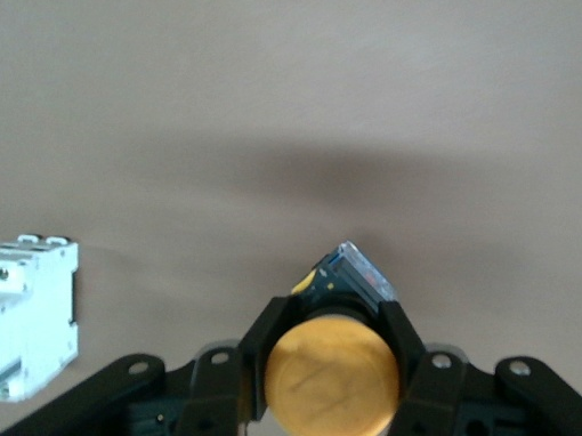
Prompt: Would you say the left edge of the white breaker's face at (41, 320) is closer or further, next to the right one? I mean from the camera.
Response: closer

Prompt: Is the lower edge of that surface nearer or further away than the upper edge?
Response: further away

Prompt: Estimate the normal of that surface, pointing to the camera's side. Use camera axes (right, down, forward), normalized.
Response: x=0.98, y=0.11, z=-0.16

